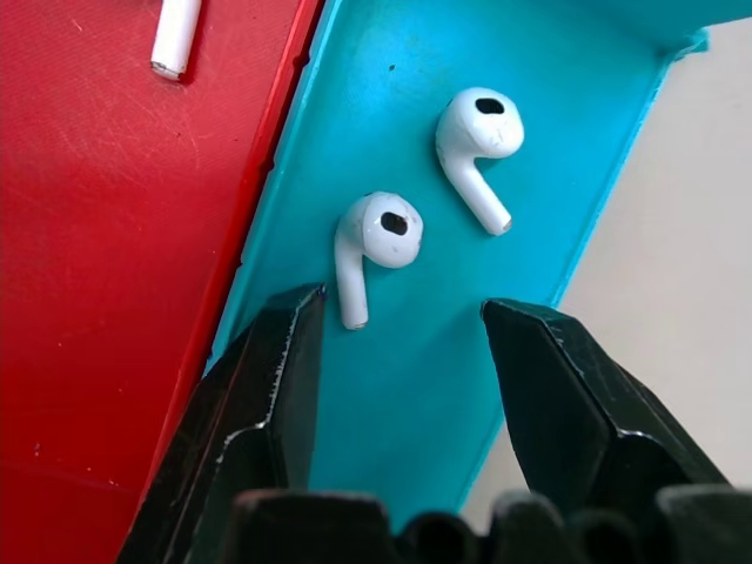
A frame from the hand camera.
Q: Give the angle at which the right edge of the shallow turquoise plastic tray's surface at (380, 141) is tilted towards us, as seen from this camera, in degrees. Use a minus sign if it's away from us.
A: -11
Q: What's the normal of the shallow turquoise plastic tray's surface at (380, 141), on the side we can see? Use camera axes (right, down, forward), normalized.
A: [0.19, 0.15, -0.97]
